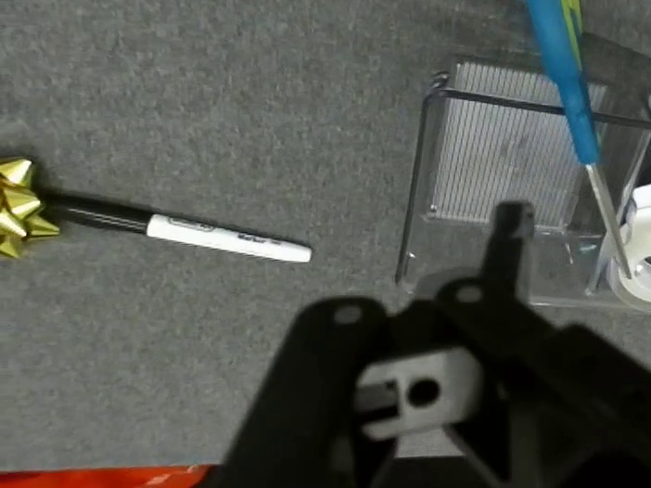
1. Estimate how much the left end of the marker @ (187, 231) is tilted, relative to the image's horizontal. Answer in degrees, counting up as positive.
11
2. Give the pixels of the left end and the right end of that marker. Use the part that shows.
(40, 202) and (311, 256)
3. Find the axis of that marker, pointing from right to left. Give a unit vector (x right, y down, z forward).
[-0.97, -0.24, -0.03]
